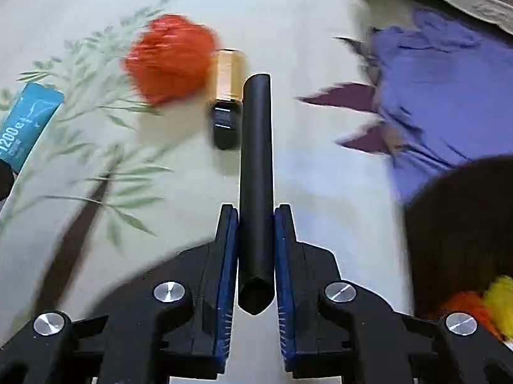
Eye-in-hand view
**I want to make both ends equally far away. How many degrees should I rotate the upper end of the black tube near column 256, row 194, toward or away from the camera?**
turn it 36° toward the camera

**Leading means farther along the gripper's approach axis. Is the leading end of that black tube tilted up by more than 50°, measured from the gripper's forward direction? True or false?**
false

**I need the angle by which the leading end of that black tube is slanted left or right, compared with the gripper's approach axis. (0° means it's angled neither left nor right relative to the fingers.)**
0°

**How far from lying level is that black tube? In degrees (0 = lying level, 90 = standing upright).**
3°

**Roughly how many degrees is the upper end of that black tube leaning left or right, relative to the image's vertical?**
0°

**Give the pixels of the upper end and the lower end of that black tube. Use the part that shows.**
column 256, row 74 and column 256, row 314

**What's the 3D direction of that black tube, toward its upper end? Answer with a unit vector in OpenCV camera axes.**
(0.00, -0.84, 0.54)

